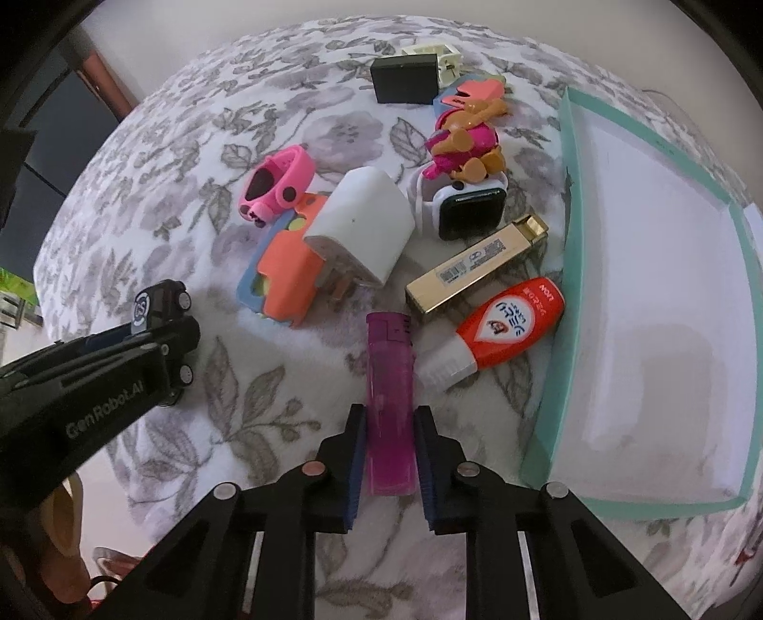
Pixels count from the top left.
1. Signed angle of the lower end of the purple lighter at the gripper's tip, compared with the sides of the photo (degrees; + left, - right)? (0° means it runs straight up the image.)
-1
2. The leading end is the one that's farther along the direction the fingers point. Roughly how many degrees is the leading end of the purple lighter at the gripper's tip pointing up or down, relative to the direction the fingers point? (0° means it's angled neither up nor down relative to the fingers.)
60° up.
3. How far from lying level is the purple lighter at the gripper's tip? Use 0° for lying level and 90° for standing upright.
2°.
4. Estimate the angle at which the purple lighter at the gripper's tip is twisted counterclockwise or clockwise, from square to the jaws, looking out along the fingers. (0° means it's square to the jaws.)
1° counterclockwise.
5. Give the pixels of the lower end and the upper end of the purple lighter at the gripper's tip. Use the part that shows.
391,495 and 388,312
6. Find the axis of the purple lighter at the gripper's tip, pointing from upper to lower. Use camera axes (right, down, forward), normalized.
[0.01, 0.94, -0.34]
